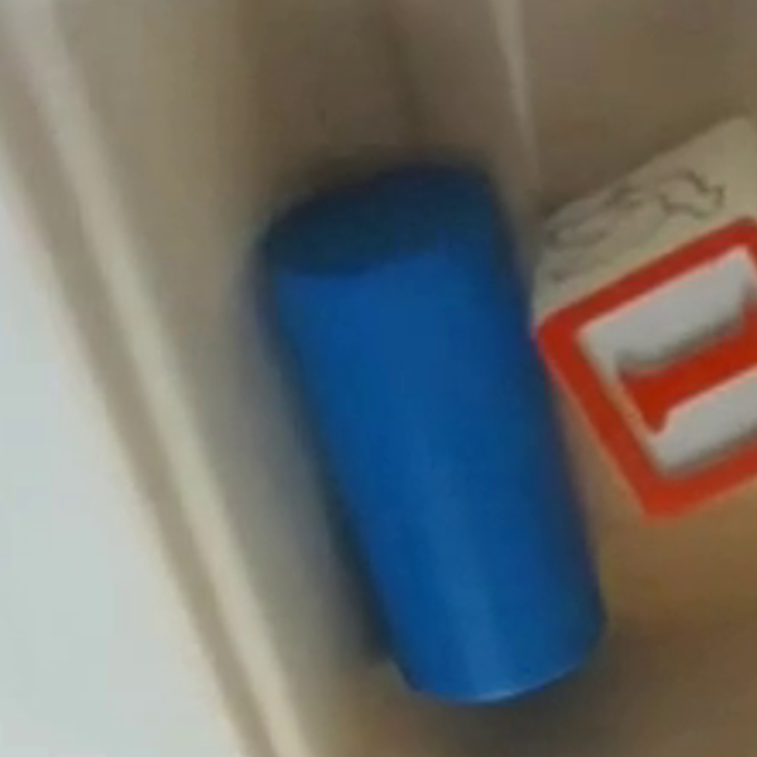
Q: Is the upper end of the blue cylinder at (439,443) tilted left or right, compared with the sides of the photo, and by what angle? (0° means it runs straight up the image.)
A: left by 17°
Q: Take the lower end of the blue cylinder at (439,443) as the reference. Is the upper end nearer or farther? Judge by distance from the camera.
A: nearer
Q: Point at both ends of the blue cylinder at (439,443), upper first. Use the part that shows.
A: (356,178) and (517,695)
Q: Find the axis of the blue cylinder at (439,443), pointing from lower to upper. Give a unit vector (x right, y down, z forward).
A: (-0.27, -0.87, -0.41)
